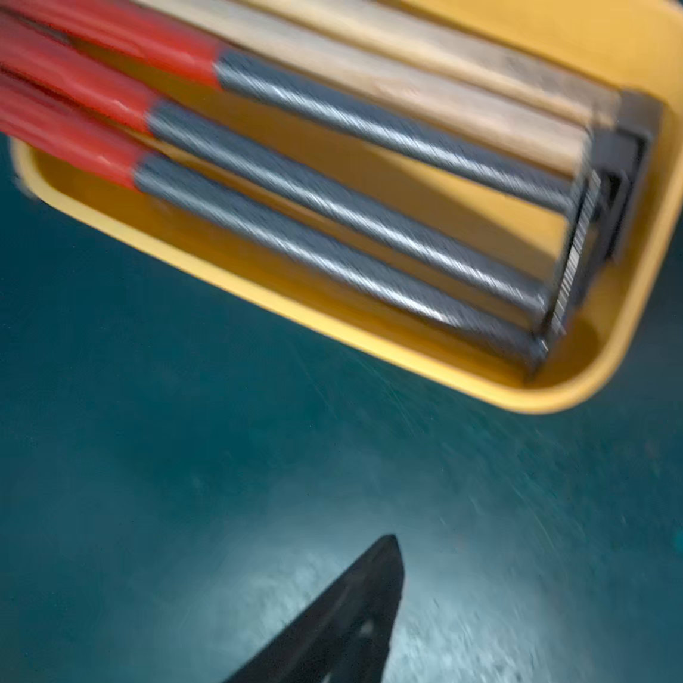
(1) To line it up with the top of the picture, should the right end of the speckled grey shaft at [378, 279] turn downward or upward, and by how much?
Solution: Turn it up by 25 deg.
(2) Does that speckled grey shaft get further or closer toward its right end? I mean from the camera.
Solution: Closer.
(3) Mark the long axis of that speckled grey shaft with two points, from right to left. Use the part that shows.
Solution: [538, 352] and [136, 167]
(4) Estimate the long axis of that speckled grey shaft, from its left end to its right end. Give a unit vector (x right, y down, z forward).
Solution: [0.86, 0.39, -0.33]
